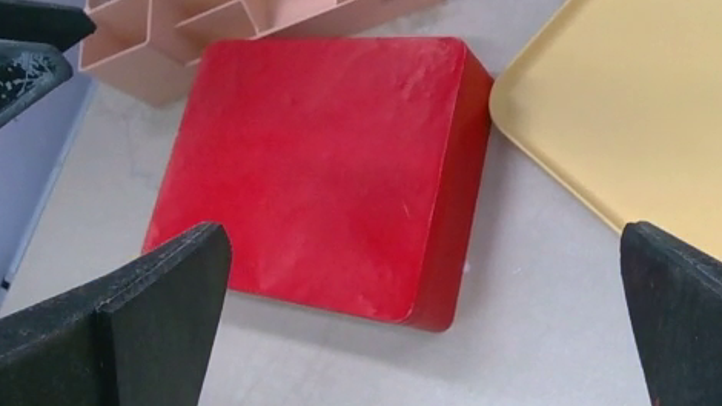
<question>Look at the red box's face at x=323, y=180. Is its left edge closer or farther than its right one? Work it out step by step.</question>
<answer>Normal (right, down, forward): [-0.49, -0.27, -0.83]
Result: farther</answer>
